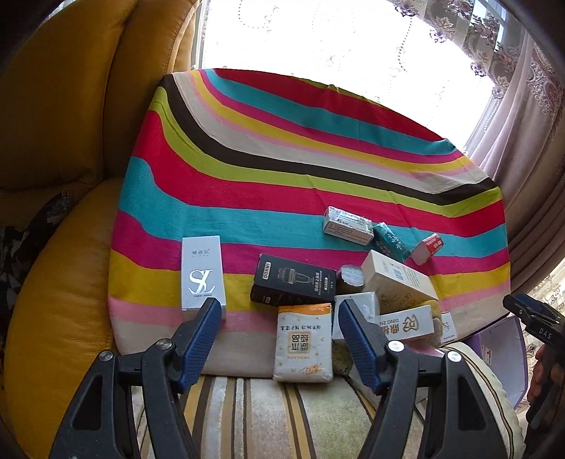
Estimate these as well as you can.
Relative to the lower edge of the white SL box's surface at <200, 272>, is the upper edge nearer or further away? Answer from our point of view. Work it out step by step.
Normal (right, down, forward): x=0.21, y=-0.65, z=-0.73
Result: Further away.
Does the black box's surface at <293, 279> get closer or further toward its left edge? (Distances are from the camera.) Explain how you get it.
Normal (right, down, forward): x=0.20, y=-0.64, z=-0.75
Result: Closer.
